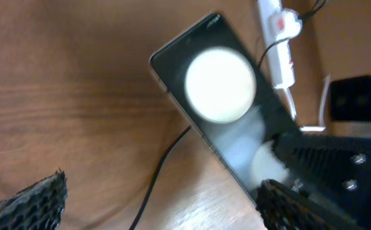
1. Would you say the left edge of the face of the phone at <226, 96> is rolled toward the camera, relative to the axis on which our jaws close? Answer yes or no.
Yes
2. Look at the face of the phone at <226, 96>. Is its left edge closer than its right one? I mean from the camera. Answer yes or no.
Yes
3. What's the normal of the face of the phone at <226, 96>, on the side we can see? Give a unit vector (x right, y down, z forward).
[0.31, 0.03, -0.95]
